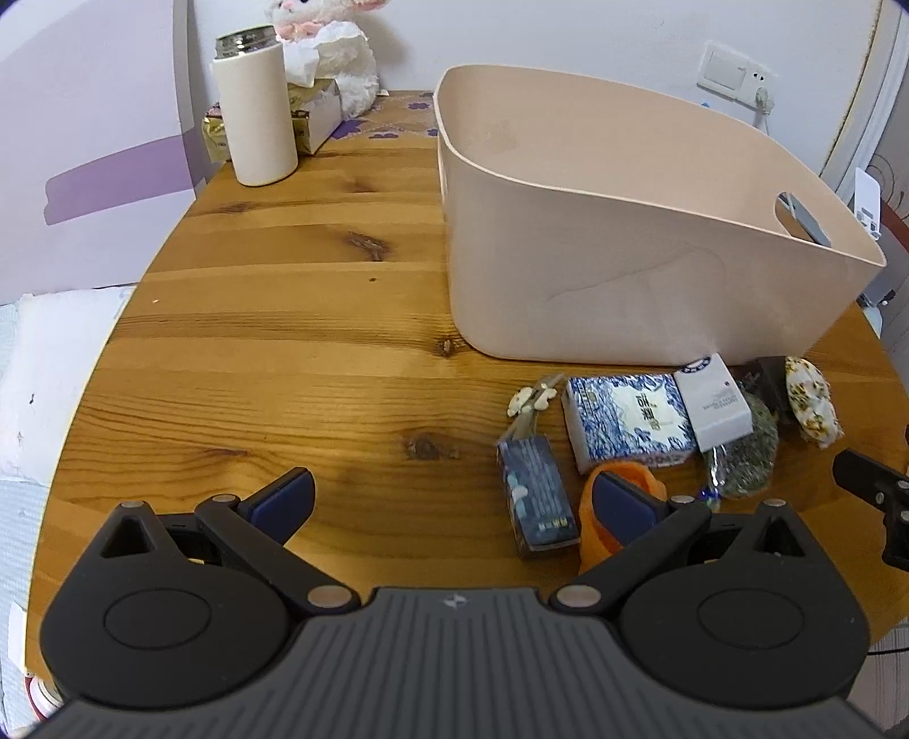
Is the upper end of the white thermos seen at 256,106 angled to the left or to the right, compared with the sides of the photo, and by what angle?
6° to the left
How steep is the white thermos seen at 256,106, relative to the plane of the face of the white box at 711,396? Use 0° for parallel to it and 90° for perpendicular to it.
43°
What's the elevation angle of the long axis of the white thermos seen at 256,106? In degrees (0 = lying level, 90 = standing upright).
86°
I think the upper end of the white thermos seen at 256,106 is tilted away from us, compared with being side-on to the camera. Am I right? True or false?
false
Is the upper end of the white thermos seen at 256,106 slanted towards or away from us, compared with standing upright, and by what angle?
0°
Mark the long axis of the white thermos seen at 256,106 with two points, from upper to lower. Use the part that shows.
250,27 and 266,185
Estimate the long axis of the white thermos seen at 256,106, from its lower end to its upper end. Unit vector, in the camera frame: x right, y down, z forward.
[0.11, -0.60, -0.79]
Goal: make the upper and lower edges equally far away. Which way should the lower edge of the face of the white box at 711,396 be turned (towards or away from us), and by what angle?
turn it 52° away from us
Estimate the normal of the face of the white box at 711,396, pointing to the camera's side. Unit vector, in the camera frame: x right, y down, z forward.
[-0.51, -0.80, -0.33]
